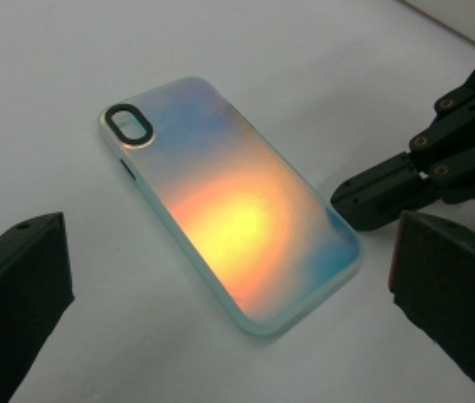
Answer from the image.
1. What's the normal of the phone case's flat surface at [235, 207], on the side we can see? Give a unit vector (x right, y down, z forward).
x=0.20, y=-0.56, z=-0.81
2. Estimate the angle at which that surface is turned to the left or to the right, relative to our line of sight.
13° right
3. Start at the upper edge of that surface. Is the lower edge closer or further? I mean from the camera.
closer
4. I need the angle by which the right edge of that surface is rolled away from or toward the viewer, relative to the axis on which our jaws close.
7° away
